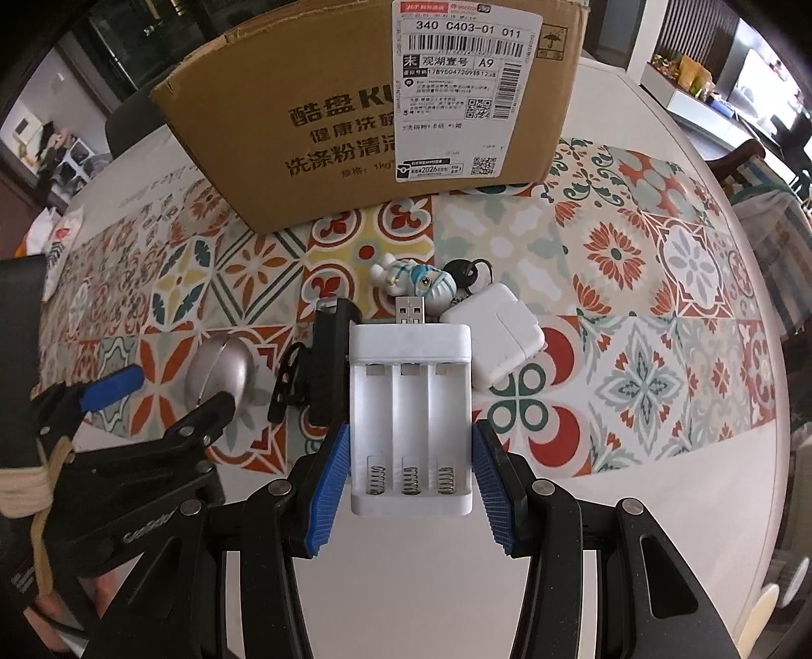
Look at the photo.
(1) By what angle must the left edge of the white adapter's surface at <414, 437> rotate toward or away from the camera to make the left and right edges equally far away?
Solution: Turn it toward the camera by 1°.
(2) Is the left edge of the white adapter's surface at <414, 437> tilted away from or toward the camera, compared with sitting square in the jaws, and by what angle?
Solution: Away by 2°.
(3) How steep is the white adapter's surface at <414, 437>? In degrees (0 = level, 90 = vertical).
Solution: 5°.
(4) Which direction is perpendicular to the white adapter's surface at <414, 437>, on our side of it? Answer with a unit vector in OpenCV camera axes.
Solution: (-0.05, -0.27, -0.96)
